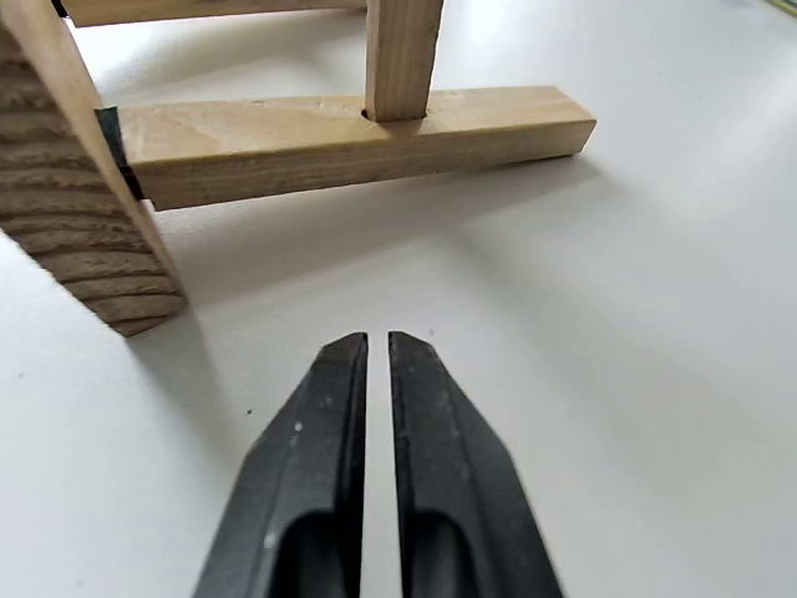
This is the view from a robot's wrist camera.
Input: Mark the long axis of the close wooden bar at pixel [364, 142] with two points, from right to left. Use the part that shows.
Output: [594, 122] and [128, 162]
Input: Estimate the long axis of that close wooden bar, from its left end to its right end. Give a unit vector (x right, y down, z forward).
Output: [0.88, -0.23, 0.42]
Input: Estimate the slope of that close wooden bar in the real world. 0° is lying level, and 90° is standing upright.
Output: 4 deg
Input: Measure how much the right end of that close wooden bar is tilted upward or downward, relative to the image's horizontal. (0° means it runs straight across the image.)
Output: up by 5 deg
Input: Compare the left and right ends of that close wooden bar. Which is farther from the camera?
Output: right
